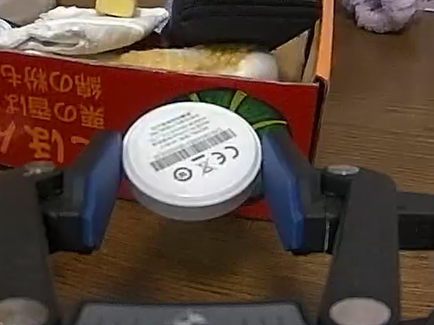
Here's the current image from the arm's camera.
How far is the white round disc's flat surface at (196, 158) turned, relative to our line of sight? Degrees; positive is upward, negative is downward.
47
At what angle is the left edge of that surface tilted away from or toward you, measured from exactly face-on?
2° toward.
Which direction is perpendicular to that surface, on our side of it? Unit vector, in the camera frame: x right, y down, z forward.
(0.04, -0.72, -0.69)
